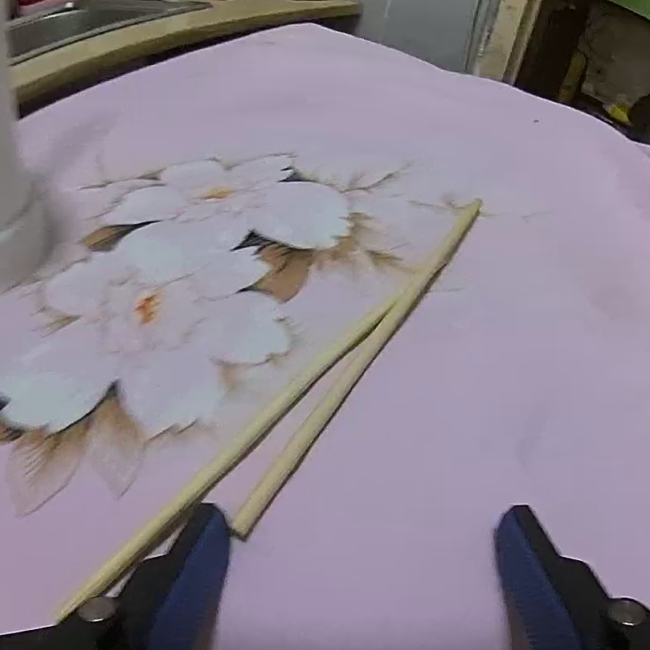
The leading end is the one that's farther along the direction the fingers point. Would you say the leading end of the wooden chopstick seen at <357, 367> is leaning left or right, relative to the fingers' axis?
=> Right
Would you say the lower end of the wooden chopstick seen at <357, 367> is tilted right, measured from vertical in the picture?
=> No
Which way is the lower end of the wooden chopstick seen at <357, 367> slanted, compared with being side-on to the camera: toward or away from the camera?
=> Toward the camera
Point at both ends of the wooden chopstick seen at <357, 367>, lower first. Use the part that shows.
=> <233, 533> and <482, 203>
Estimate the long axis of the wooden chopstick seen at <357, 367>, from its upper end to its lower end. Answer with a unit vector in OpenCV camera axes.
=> (-0.51, 0.58, -0.63)
